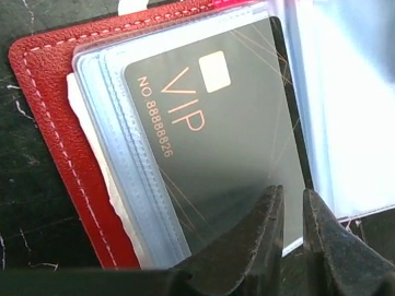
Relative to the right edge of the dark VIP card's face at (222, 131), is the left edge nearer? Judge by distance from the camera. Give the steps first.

Normal (right, down, forward): (0.43, 0.26, -0.87)
Result: Yep.

